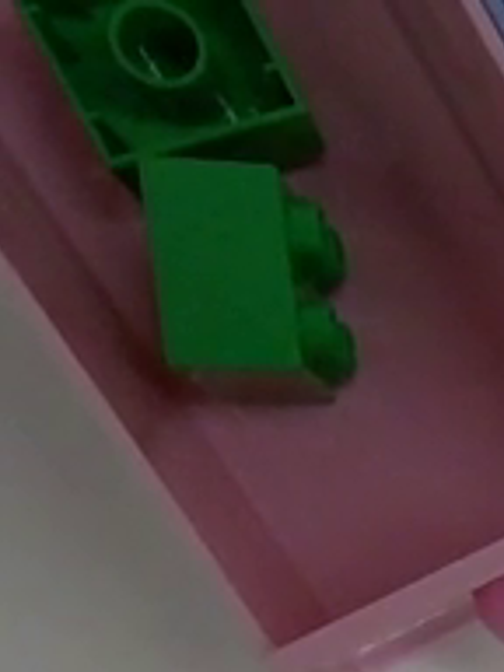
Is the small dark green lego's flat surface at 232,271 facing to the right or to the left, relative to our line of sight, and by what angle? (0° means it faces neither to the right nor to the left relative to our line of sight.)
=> To the left by 13°
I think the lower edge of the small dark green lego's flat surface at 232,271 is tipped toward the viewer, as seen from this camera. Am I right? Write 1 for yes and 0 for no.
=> 1
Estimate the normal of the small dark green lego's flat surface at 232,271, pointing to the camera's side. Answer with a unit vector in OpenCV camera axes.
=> (-0.21, -0.22, -0.95)
